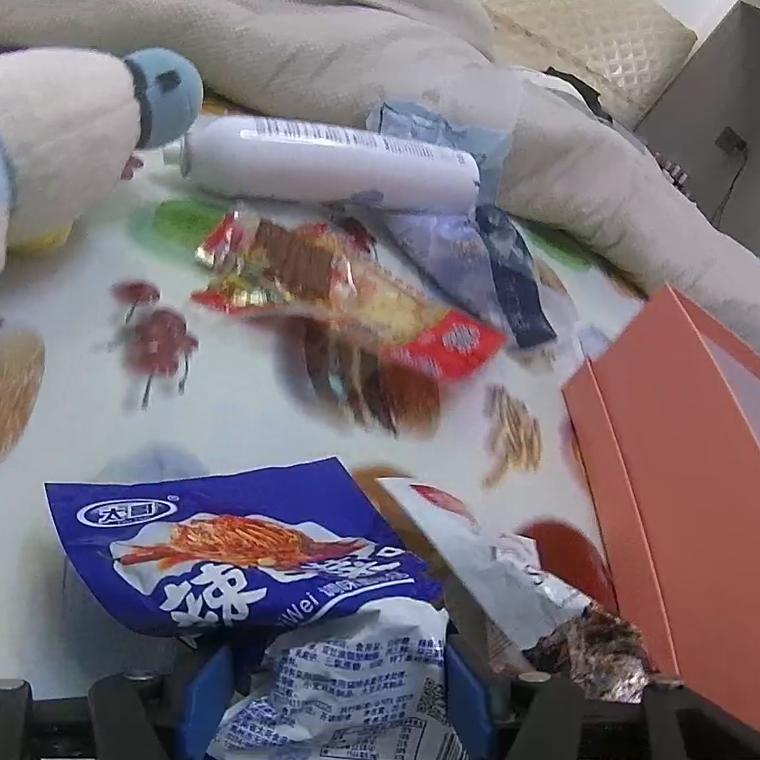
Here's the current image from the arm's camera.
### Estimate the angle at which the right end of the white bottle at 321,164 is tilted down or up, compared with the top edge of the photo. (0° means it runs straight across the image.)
Down by 6 deg

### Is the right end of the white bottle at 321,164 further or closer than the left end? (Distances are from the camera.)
Further

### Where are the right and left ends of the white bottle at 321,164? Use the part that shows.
478,190 and 163,154

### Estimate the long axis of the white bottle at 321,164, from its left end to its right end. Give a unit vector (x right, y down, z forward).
[0.91, 0.00, 0.42]

